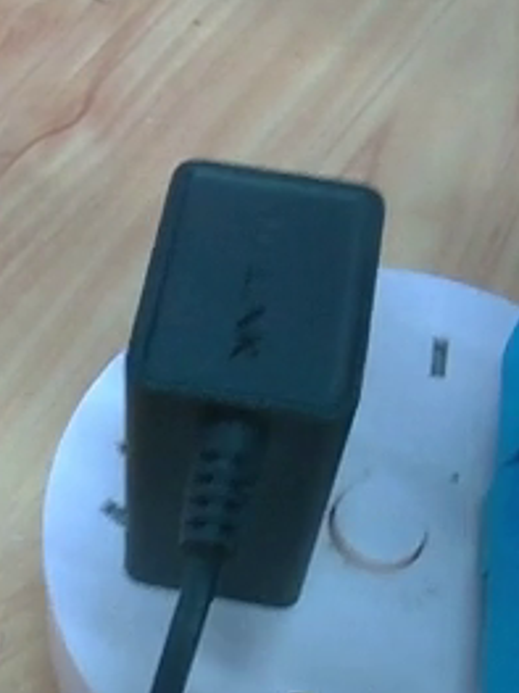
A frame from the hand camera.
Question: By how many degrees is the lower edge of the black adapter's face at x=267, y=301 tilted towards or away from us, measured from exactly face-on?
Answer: Towards by 39°

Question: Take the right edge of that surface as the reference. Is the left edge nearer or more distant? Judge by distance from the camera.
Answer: Nearer

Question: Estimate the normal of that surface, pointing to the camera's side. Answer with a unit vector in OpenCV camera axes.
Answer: [0.11, -0.59, -0.80]

